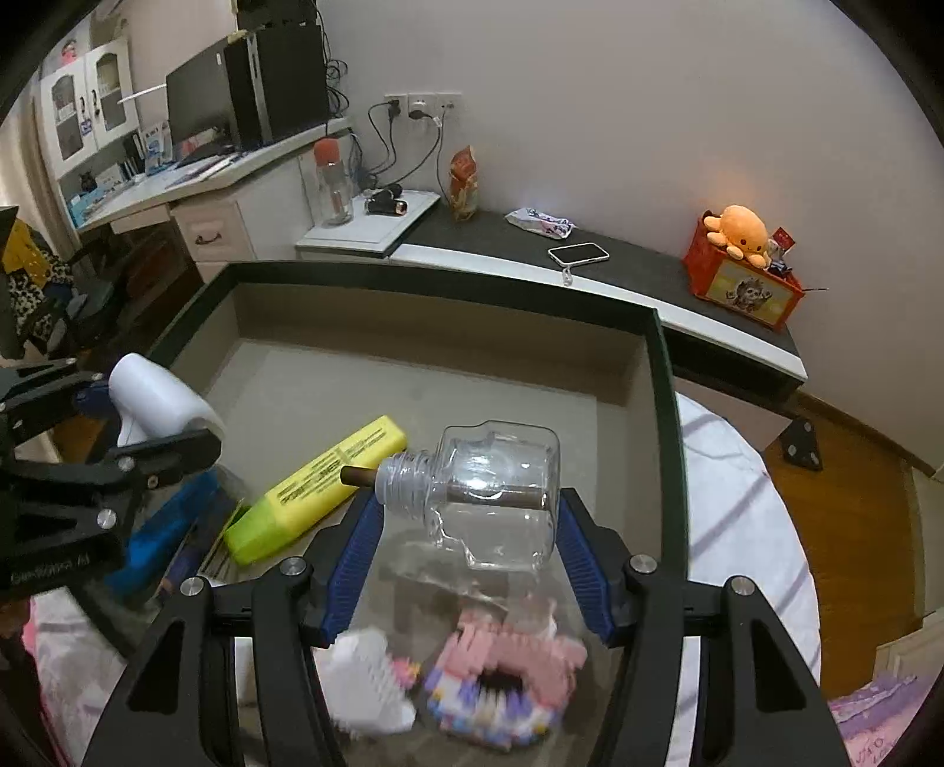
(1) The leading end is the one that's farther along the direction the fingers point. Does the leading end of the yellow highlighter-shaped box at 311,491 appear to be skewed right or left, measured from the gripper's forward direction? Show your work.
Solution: Ends: right 393,419; left 232,563
Axis, left to right (right, down, forward): [0.64, -0.58, 0.50]
Fingers: [-0.02, -0.20, 0.98]
Result: right
